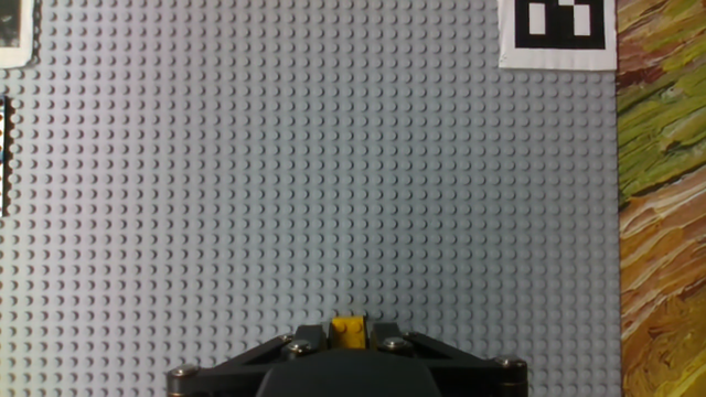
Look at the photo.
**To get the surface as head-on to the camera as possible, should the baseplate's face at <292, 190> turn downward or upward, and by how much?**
turn it 3 degrees down

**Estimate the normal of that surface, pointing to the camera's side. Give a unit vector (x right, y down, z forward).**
(0.02, -0.04, -1.00)

